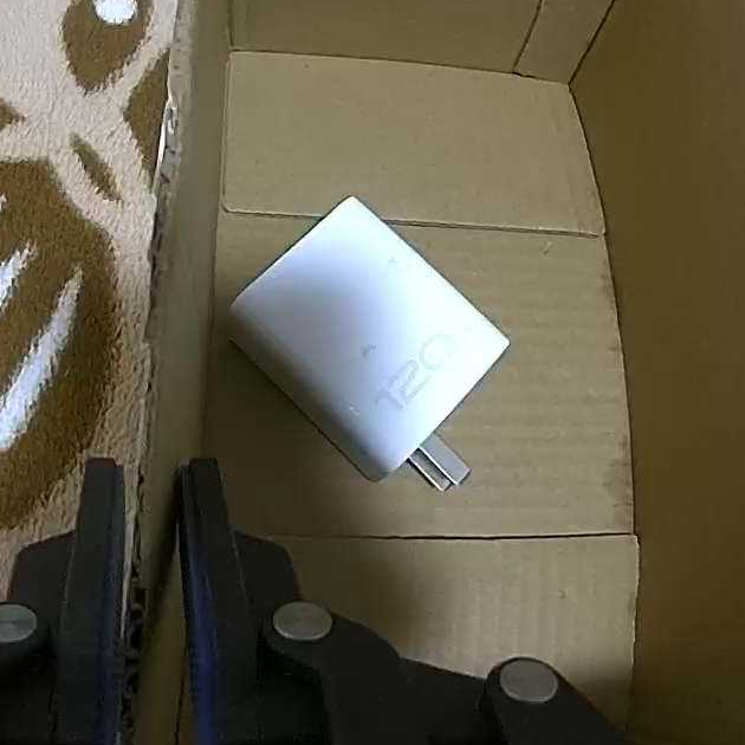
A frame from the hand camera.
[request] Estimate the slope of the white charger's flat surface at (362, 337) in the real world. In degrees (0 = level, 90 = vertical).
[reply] 4 degrees
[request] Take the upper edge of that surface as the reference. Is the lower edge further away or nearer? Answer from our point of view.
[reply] nearer
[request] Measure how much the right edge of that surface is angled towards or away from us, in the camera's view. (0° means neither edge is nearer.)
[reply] away from us by 10 degrees
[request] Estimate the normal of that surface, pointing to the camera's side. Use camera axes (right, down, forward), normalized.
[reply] (0.18, -0.27, -0.95)
